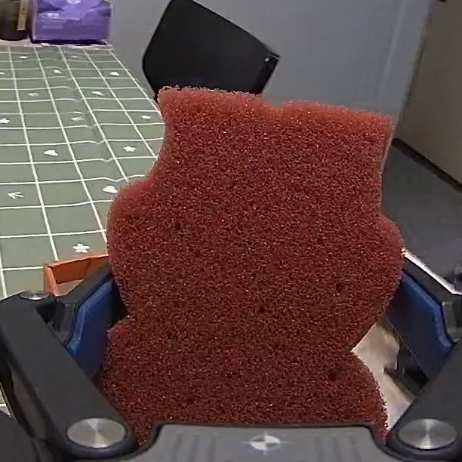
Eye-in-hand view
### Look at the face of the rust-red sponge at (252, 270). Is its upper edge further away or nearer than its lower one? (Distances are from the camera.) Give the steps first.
Normal (right, down, forward): x=0.01, y=0.17, z=-0.99
Result: Nearer

